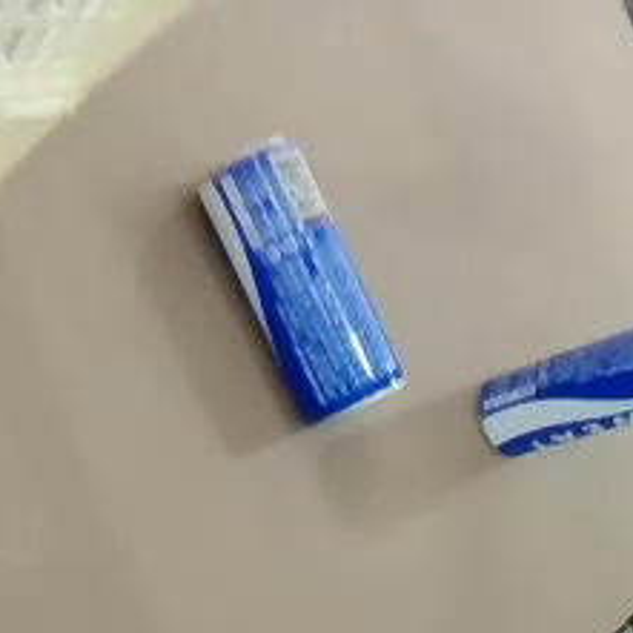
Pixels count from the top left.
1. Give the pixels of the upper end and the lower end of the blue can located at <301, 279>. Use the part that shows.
<245, 153> and <357, 405>
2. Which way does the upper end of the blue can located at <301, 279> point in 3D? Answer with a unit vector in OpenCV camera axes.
x=-0.41, y=-0.91, z=0.06
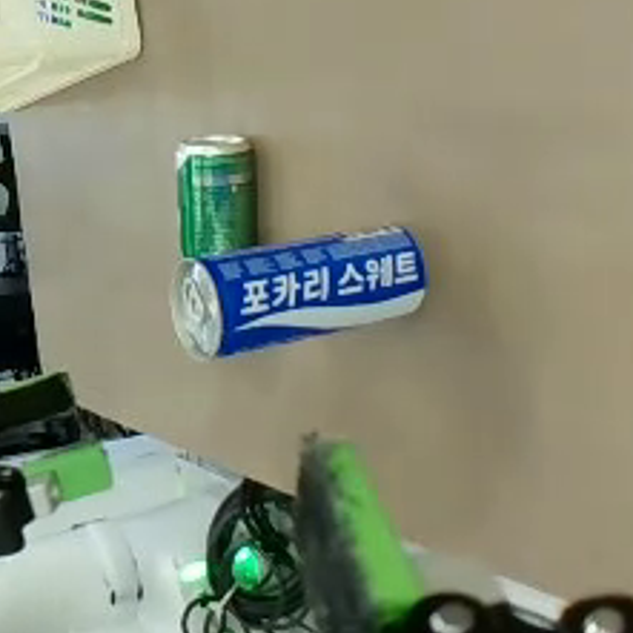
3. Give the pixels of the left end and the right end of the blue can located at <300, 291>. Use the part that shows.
<173, 316> and <427, 266>
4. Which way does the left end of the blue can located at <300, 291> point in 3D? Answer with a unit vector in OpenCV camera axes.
x=-0.87, y=0.18, z=-0.45
